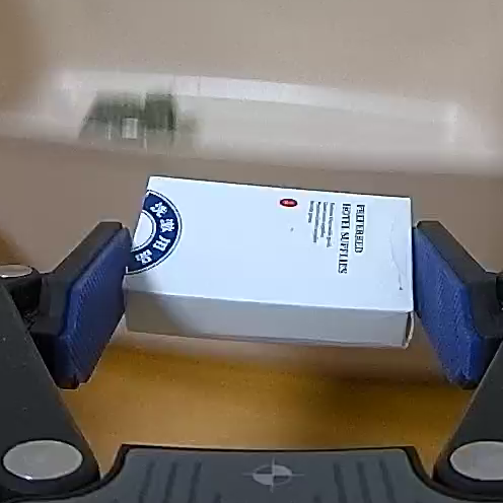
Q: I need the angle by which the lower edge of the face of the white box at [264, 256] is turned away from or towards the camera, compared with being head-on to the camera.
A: 33° towards
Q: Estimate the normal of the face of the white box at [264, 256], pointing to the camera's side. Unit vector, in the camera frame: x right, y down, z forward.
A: (0.00, -0.54, -0.84)
